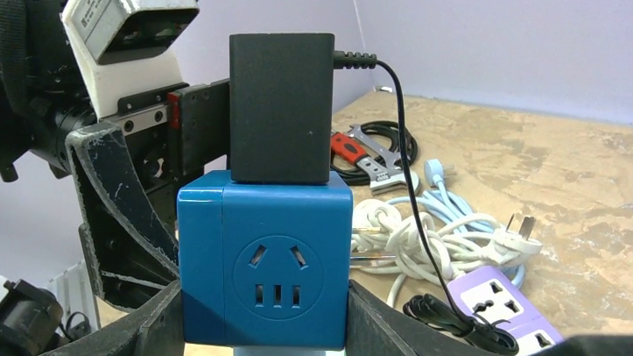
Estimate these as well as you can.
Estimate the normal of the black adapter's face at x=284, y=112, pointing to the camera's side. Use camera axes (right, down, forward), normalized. [0.08, 0.08, -0.99]
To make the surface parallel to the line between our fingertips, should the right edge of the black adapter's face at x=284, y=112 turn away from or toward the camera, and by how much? Turn it 2° away from the camera
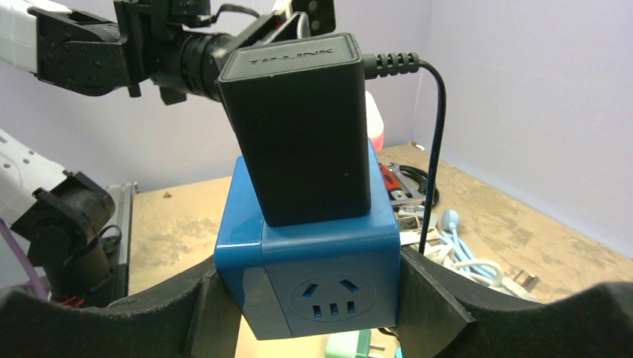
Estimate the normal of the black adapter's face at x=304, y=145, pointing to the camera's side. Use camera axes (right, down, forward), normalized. [0.04, 0.61, -0.79]
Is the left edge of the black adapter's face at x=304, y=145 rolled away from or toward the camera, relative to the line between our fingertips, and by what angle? 3° toward the camera
